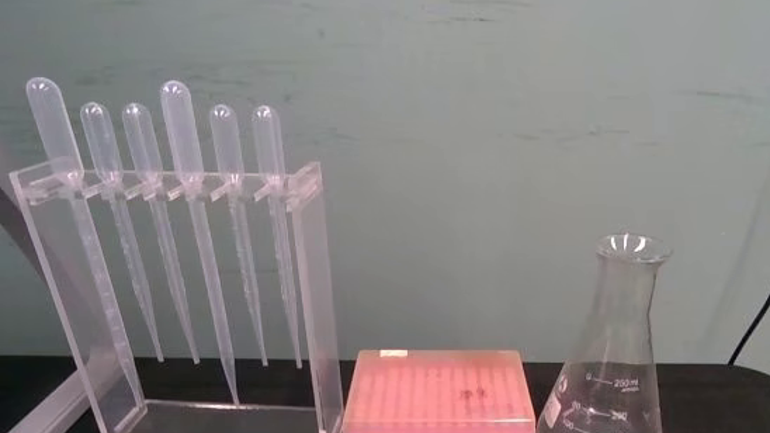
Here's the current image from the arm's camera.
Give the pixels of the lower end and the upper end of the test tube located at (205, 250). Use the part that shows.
(237, 404) and (171, 80)

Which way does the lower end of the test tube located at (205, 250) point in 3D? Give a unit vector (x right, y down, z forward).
x=0.02, y=0.94, z=0.35

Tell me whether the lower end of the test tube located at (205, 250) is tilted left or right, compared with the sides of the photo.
right

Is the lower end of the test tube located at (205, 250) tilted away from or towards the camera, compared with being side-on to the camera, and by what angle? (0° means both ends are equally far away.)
24° away from the camera

